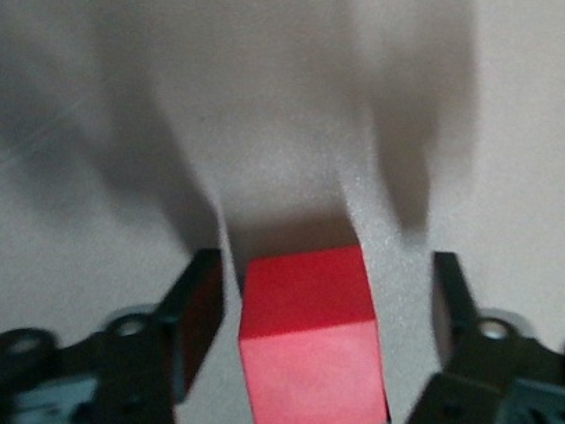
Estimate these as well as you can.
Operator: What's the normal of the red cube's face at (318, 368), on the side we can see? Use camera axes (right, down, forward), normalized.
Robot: (-0.02, 0.42, -0.91)
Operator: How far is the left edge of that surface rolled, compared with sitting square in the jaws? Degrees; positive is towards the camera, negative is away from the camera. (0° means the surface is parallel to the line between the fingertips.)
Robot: 6
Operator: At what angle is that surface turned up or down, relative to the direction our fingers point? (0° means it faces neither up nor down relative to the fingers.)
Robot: 8 degrees down
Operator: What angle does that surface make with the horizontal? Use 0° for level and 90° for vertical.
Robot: 5 degrees
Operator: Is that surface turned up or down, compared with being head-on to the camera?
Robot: down
